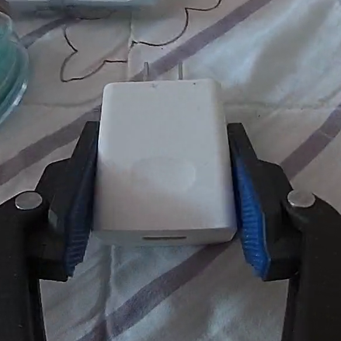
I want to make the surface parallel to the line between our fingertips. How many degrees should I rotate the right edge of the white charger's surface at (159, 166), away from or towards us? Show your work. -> Normal (right, down, forward): (-0.06, -0.40, -0.92)
Line between the fingertips: (1.00, 0.00, 0.03)
Result: Turn it away from us by 5 degrees
